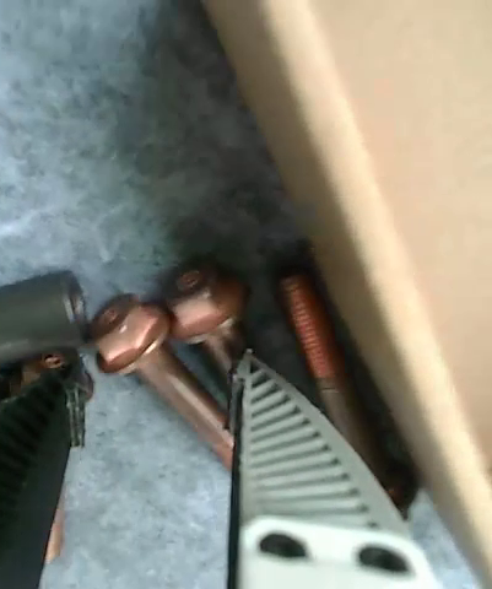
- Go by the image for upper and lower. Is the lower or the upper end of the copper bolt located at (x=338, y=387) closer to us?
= Upper.
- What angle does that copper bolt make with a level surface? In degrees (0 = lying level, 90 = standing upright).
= 6°.
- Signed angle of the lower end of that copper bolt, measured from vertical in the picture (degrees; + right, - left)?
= 26
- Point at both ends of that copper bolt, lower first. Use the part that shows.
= (x=398, y=512) and (x=285, y=277)
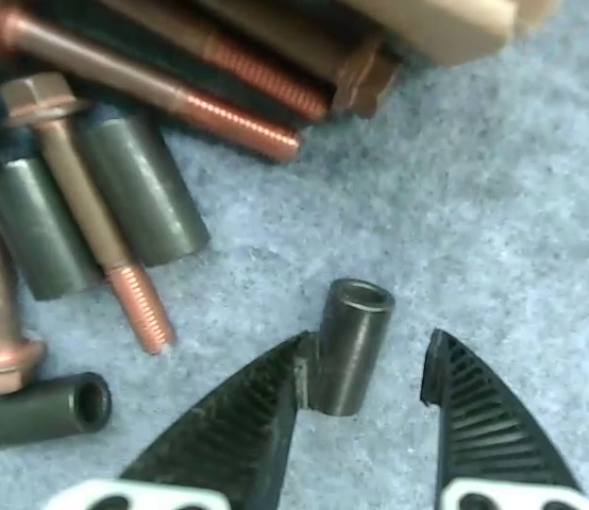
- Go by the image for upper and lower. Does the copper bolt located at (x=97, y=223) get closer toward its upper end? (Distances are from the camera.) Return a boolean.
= True
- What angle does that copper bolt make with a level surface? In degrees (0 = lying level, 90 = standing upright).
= 7°.
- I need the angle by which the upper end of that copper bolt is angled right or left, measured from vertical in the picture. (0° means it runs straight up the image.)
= Left by 27°.
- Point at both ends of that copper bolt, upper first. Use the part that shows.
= (x=25, y=77) and (x=161, y=350)
